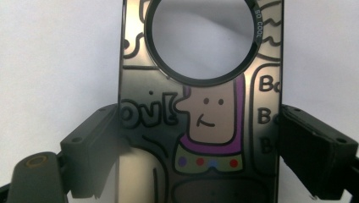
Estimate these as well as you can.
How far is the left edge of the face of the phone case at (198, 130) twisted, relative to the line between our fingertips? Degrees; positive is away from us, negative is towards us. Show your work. Normal (right, down, forward): [0.00, 0.01, -1.00]
Line between the fingertips: [1.00, 0.01, 0.01]
Result: 1
